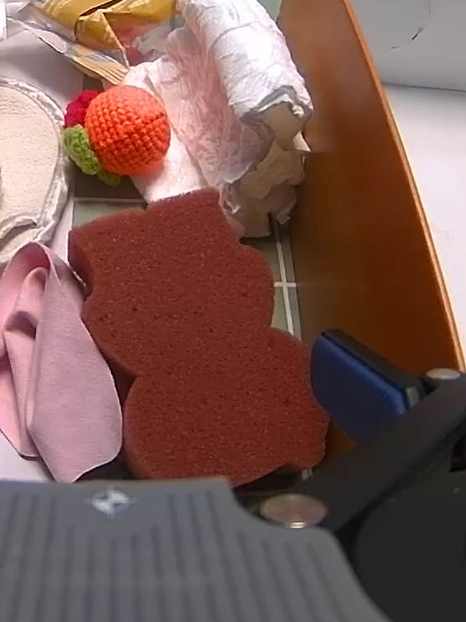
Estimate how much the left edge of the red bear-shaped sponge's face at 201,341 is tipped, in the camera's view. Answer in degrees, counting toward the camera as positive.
11
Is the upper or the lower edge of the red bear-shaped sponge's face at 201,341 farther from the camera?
the upper edge
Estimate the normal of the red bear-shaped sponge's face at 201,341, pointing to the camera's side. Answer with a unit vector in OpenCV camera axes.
[0.22, -0.35, -0.91]
